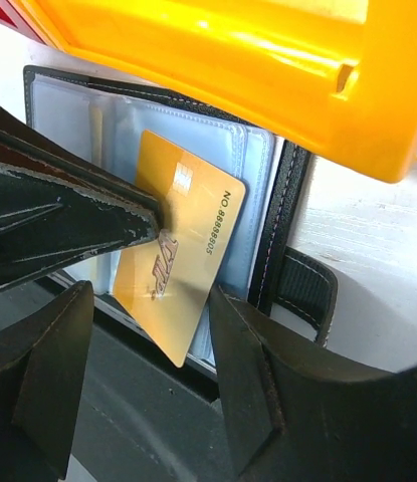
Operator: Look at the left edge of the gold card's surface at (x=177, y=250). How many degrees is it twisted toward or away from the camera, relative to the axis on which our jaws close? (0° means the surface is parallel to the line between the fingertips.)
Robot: Away from the camera by 46 degrees.
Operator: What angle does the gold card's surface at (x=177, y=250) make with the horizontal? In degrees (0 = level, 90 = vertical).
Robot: 3 degrees.
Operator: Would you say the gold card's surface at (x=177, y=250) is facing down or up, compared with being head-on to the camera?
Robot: Down.
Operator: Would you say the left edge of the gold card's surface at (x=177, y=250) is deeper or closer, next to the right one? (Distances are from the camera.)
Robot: Deeper.
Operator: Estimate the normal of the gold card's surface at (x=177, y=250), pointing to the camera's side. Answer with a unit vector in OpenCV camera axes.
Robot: [-0.63, 0.22, -0.75]
